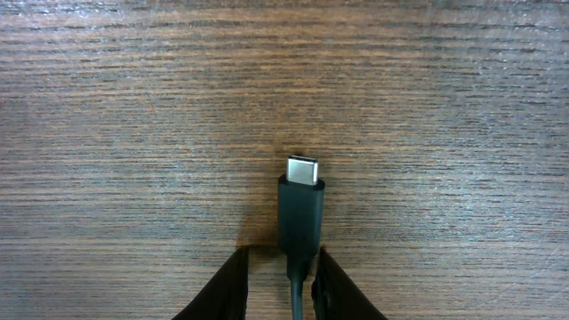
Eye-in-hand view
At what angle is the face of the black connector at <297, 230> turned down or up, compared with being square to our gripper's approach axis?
down by 3 degrees
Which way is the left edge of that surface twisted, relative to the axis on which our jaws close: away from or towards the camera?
away
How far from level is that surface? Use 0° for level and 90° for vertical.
9 degrees
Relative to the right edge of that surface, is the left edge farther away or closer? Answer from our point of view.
farther away
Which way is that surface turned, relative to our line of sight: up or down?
down
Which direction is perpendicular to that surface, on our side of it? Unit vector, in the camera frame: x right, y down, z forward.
(-0.16, 0.46, -0.87)
